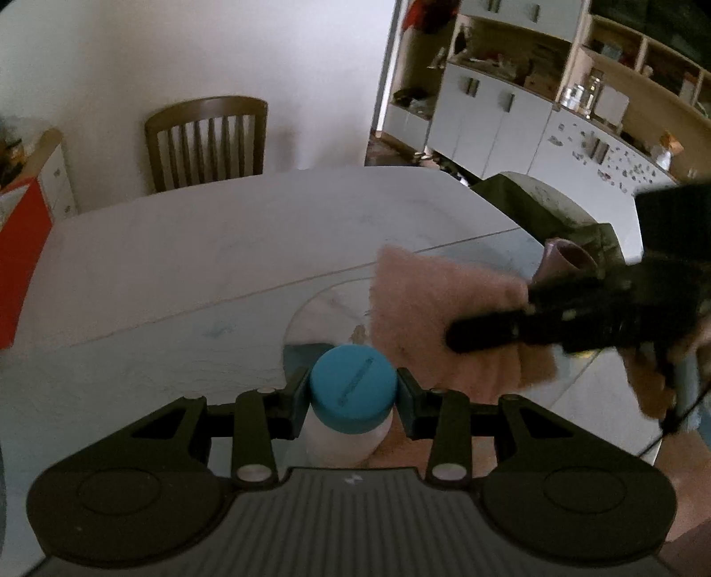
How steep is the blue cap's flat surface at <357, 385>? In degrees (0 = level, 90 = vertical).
7 degrees.
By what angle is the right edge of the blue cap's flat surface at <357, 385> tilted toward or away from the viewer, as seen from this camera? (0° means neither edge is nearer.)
4 degrees away from the viewer.
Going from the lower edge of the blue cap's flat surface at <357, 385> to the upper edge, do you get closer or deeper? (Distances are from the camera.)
Deeper.
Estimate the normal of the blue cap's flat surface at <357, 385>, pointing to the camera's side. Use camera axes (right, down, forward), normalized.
[0.05, -0.71, -0.71]
